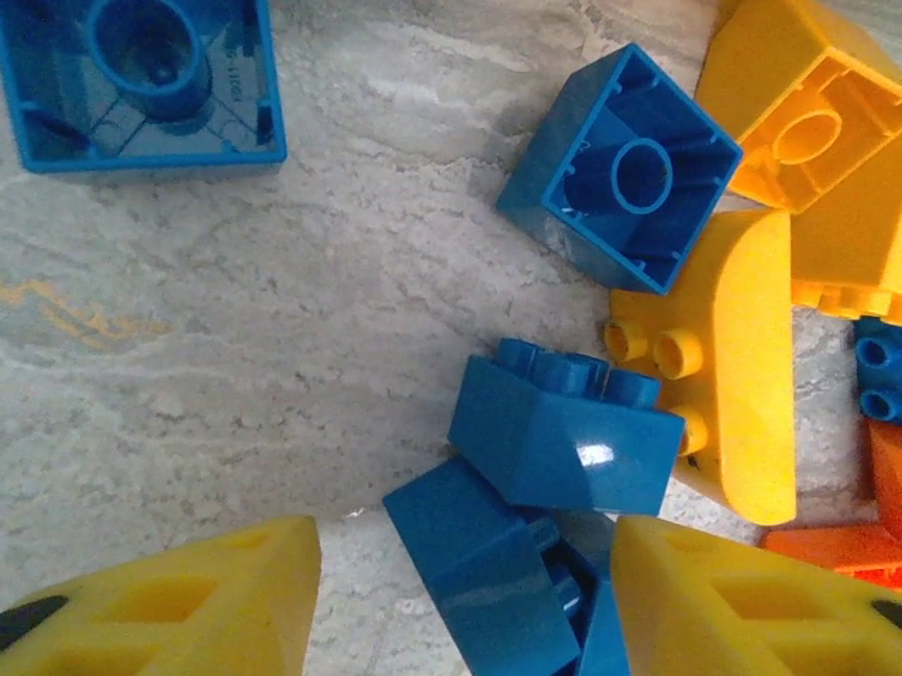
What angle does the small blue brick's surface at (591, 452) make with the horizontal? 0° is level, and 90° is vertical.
2°
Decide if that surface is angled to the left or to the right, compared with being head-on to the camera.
Right
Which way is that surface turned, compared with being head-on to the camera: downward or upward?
Down
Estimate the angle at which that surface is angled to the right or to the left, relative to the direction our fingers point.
Right by 19°
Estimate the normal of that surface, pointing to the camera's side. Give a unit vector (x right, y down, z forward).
[0.29, 0.17, -0.94]
